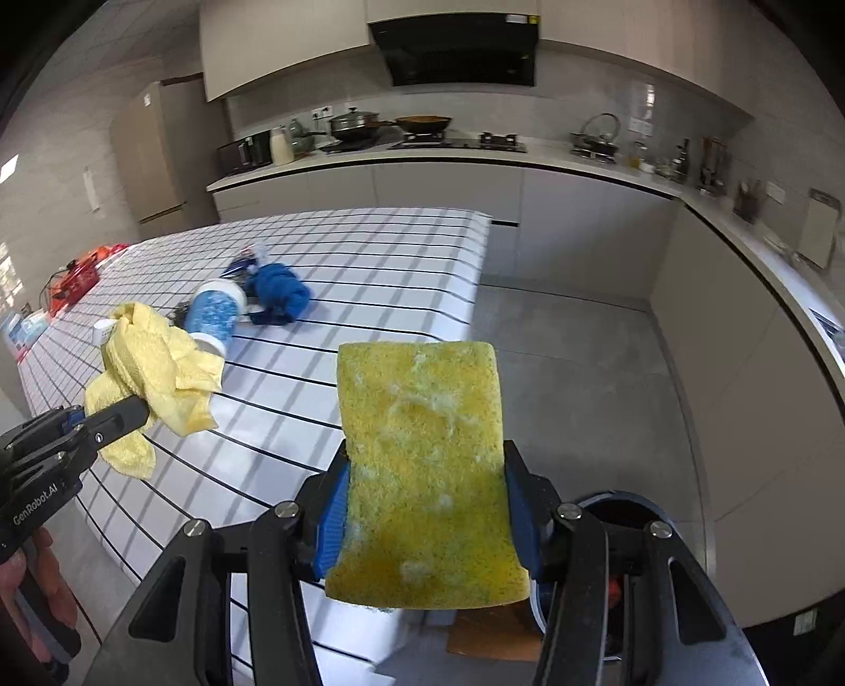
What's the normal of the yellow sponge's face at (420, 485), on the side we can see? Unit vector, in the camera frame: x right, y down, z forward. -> [-0.04, -0.53, -0.85]
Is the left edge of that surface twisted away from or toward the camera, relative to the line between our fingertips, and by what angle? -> 2 deg away
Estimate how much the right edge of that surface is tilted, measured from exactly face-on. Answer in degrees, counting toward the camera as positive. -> 3
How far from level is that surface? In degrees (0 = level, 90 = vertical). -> 16 deg
